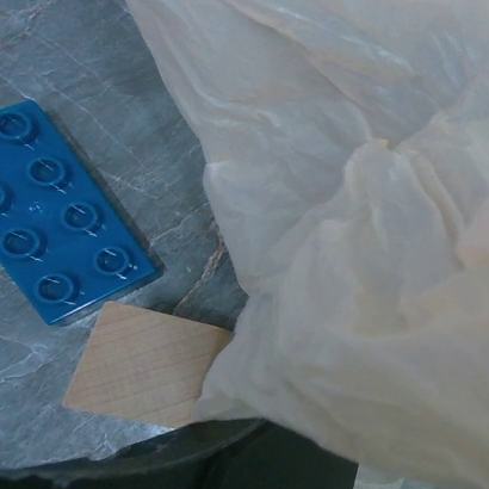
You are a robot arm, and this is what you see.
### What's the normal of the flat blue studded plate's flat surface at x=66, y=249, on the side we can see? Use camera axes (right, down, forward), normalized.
[-0.09, -0.27, -0.96]

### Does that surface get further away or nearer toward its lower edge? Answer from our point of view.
Nearer.

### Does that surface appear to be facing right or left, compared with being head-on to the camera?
Left.

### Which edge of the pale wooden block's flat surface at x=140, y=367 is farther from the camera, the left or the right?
The left edge.

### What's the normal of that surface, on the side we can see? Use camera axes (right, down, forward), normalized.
[-0.16, -0.19, -0.97]

